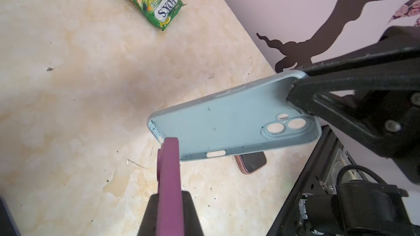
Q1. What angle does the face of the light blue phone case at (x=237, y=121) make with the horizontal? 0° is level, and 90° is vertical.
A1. 78 degrees

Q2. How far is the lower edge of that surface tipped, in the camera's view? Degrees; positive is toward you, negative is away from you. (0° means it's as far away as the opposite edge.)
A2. -48

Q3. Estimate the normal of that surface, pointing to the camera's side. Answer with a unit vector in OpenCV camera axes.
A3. [-0.04, 0.73, -0.68]

